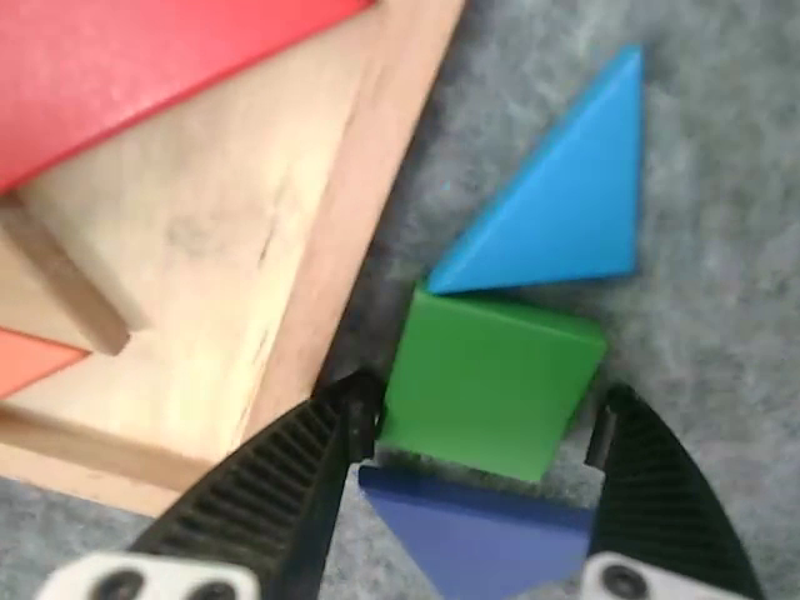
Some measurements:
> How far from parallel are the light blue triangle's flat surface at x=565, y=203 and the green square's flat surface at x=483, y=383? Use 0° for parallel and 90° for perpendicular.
1 deg
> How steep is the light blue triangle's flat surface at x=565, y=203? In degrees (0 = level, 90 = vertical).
1 deg
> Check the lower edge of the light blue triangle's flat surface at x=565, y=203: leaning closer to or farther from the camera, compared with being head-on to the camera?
Farther
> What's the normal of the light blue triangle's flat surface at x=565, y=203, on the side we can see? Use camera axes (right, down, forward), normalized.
x=-0.05, y=0.45, z=-0.89
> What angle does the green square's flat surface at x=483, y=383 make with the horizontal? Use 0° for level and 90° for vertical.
3 deg
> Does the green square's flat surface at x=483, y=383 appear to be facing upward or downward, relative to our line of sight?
Down
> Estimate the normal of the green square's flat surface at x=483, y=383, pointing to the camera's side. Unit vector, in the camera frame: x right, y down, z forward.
x=-0.08, y=0.45, z=-0.89
